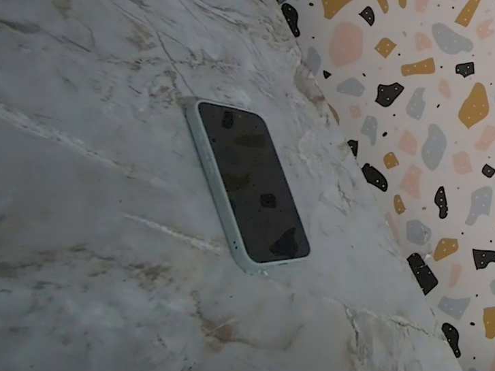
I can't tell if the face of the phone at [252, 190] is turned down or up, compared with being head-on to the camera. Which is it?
Up.
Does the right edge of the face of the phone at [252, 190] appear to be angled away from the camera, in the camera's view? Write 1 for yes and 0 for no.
1
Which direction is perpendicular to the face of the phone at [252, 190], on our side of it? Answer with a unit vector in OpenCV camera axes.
x=0.65, y=-0.45, z=-0.61
